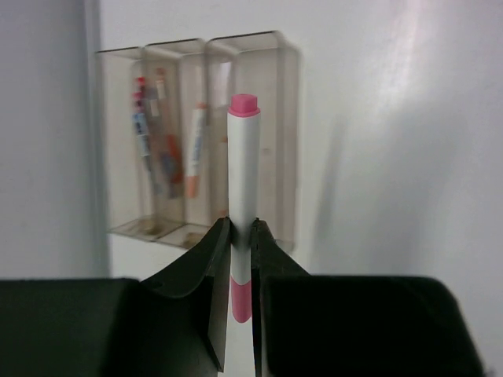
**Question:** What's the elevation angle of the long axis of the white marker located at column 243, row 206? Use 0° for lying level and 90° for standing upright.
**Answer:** 11°.

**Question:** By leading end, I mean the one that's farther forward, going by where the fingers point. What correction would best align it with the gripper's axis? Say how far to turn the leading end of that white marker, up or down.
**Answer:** Turn it down by 66°.

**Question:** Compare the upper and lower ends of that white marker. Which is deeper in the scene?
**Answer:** The lower end.

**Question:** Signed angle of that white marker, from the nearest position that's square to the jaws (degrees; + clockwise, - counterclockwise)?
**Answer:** 3

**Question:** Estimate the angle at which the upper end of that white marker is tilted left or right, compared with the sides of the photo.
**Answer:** Right by 1°.

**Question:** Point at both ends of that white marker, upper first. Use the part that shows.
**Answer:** column 245, row 94 and column 240, row 322

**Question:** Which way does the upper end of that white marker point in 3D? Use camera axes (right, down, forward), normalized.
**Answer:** (0.03, -0.90, -0.44)

